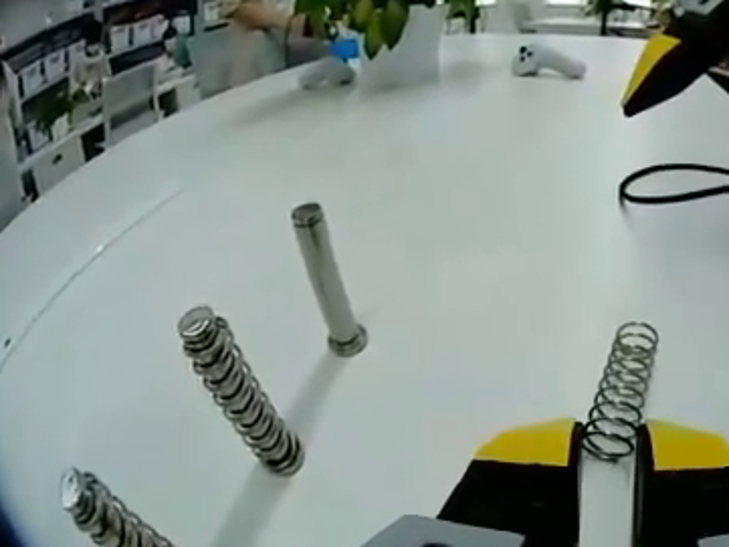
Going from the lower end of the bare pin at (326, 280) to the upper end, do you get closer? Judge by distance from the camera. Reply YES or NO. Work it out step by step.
Ends: upper (304, 204); lower (354, 355)
Axis, lower to upper (right, down, forward): (-0.22, -0.81, -0.55)
Result: YES
